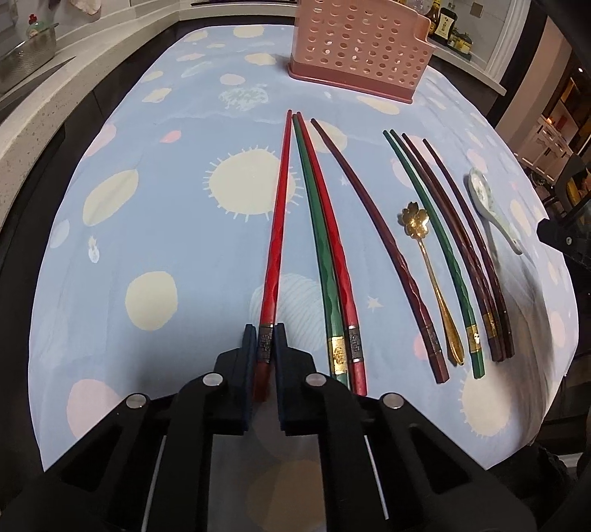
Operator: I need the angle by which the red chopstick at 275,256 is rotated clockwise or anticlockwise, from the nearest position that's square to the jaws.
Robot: 9 degrees clockwise
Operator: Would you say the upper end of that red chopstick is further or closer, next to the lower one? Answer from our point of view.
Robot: Further
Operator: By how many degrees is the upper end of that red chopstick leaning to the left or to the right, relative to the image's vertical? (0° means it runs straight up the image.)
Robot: 6 degrees right
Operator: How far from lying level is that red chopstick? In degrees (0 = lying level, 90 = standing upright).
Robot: 1 degree
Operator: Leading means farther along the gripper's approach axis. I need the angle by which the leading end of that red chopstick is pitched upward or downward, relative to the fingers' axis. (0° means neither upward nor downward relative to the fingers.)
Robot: 50 degrees up
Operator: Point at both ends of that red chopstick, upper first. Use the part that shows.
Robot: 290,110 and 257,401
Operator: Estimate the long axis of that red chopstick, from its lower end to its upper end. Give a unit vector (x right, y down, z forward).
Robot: (0.06, -0.90, 0.43)
